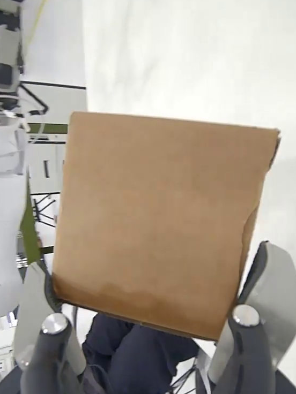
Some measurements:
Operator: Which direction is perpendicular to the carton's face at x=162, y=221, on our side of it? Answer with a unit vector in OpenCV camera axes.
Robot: x=-0.24, y=-0.14, z=-0.96
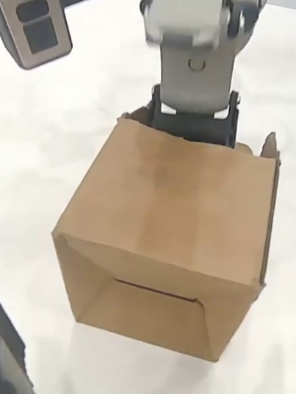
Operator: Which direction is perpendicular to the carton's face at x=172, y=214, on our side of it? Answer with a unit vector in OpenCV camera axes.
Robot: x=0.04, y=-0.69, z=-0.72
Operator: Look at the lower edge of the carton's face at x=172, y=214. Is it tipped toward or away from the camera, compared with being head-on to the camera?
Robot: toward the camera
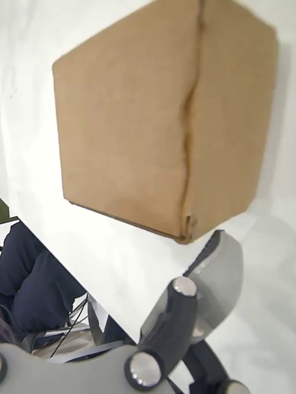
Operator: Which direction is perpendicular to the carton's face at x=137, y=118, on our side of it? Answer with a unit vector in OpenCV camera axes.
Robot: x=-0.59, y=0.19, z=-0.78
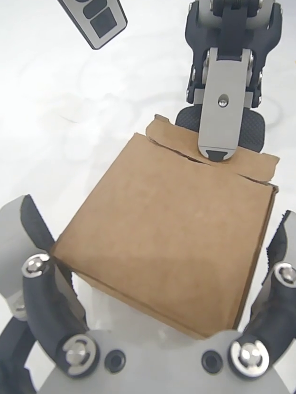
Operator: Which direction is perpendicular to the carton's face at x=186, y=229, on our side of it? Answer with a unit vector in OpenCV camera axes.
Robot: x=-0.03, y=-0.47, z=-0.88
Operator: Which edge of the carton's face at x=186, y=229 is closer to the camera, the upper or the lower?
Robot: the lower edge
